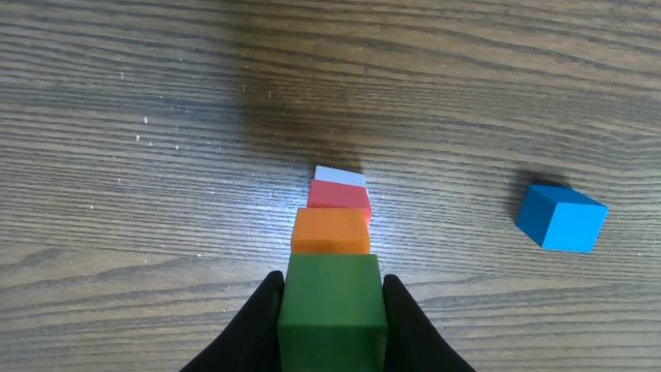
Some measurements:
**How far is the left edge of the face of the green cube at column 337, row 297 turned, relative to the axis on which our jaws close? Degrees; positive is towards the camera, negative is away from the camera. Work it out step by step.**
Normal (right, down, forward): [0.02, -0.86, -0.51]
Line between the fingertips: [1.00, 0.02, 0.00]
Result: 0

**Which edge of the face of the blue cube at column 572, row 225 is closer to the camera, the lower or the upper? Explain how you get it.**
Normal (right, down, forward): [-0.01, 0.31, -0.95]
Result: The upper edge.

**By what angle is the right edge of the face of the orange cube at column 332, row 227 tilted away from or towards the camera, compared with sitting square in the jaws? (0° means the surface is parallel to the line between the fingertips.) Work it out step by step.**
Normal (right, down, forward): [0.05, -0.89, -0.45]
Line between the fingertips: [1.00, 0.02, 0.00]
Result: Away from the camera by 2 degrees.

